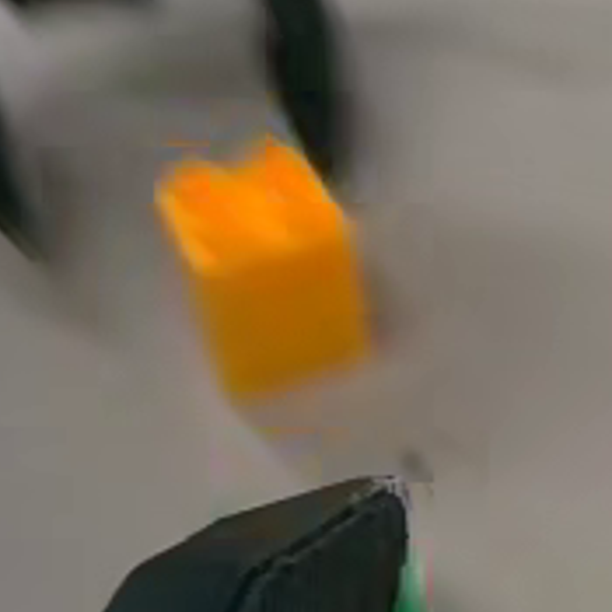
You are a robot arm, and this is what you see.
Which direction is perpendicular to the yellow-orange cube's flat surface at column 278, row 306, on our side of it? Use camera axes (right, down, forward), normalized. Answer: (0.32, 0.56, -0.77)
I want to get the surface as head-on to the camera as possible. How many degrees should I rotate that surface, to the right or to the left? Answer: Turn it 21° left
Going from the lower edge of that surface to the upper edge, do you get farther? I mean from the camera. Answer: No
